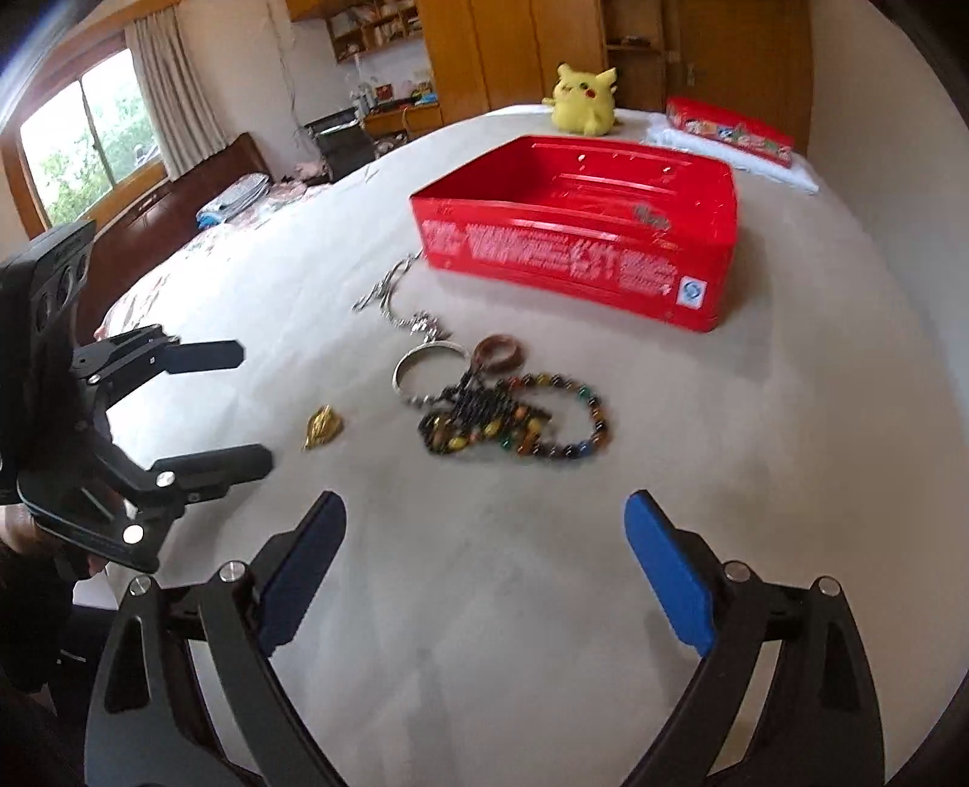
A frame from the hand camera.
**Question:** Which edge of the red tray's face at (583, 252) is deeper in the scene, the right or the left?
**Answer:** Left

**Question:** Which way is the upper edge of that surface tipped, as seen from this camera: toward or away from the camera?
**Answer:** Toward

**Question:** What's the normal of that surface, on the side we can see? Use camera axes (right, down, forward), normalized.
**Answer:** x=-0.52, y=0.69, z=-0.51

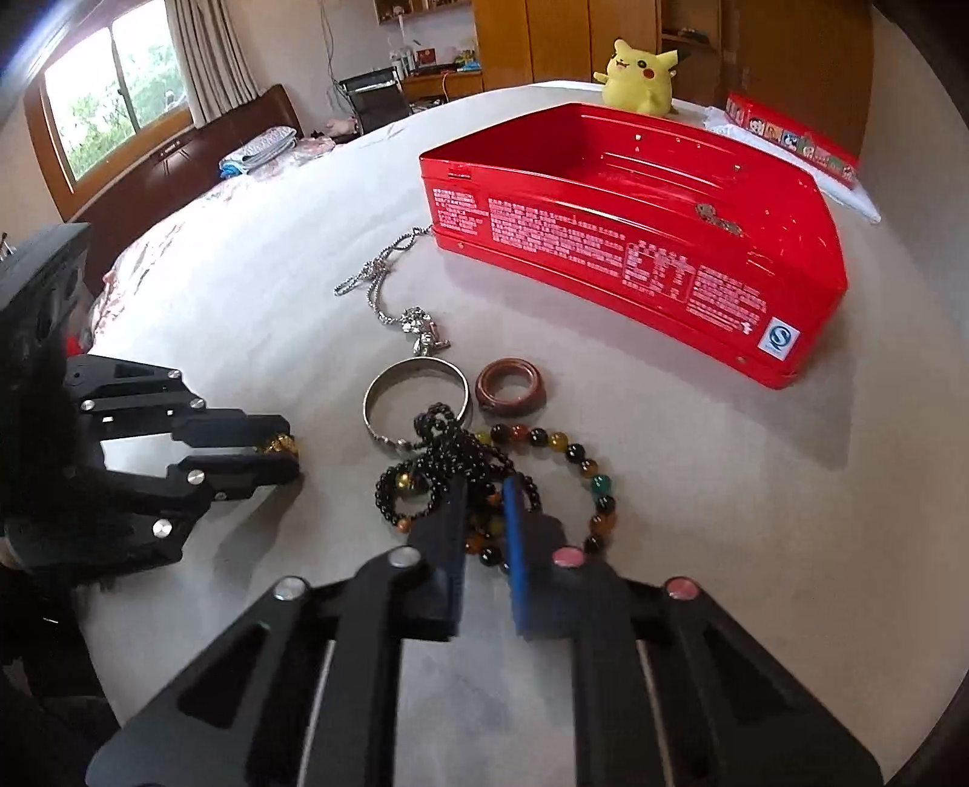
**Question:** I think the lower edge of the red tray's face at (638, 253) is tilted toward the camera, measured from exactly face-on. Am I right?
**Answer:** Nope

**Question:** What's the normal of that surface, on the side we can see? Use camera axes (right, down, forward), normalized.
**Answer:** x=-0.61, y=0.66, z=-0.43

